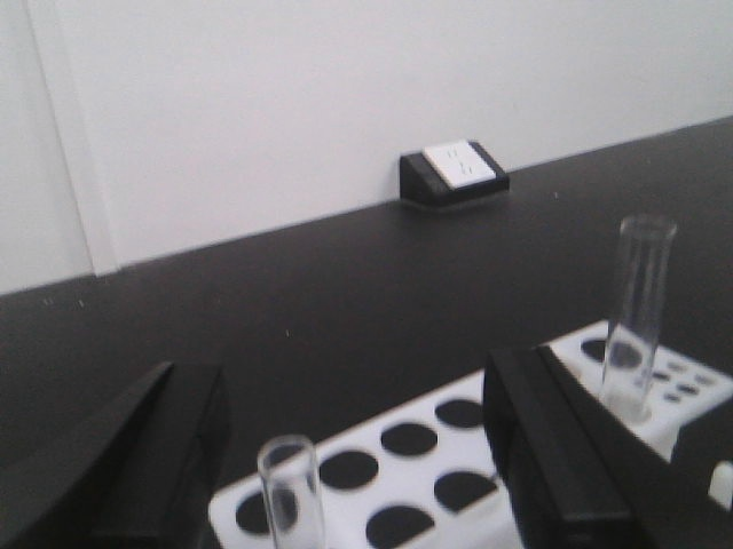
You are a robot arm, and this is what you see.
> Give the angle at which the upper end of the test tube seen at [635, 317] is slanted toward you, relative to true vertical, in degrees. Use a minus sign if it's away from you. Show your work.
Ends: upper [649, 214]; lower [621, 421]
Axis, lower to upper (right, down, forward): (-0.06, -0.90, -0.42)
Up: (-0.06, -0.91, -0.41)
Result: 1
